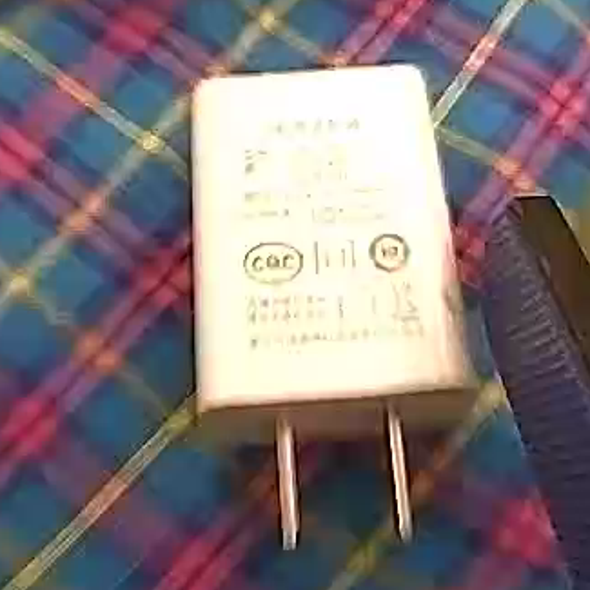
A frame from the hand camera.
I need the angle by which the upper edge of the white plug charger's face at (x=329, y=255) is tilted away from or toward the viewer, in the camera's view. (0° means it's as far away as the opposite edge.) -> 23 degrees away
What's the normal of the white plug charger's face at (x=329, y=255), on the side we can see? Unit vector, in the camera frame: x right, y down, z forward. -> [-0.02, -0.36, -0.93]
